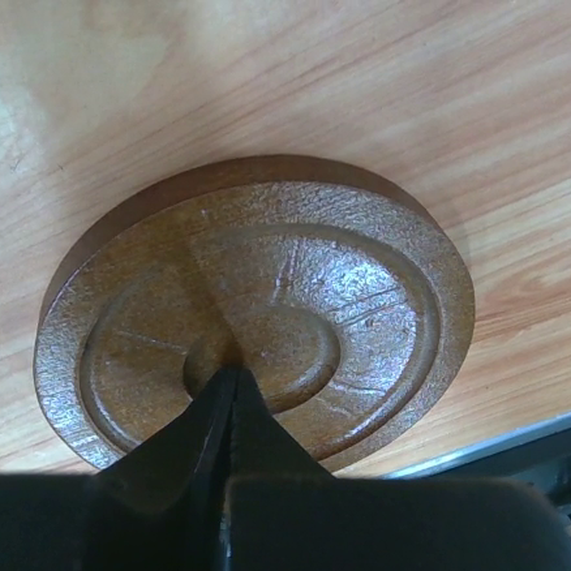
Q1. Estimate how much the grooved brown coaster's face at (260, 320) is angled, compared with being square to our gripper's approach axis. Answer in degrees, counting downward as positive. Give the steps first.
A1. Normal (right, down, forward): x=0.21, y=0.59, z=-0.78
Fingers: x=-0.03, y=-0.73, z=0.68
Result: -10

